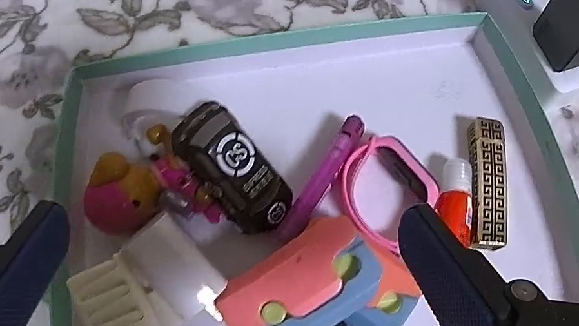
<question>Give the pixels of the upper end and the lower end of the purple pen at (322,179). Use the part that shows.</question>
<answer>(359,117) and (282,240)</answer>
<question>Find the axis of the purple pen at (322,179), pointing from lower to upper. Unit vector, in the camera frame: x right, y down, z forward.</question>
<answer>(0.53, -0.79, 0.31)</answer>
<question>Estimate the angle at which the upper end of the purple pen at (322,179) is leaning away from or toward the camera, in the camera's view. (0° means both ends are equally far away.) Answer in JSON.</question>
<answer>{"direction": "away", "degrees": 19}</answer>
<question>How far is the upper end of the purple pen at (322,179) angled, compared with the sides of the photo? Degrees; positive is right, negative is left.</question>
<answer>32</answer>
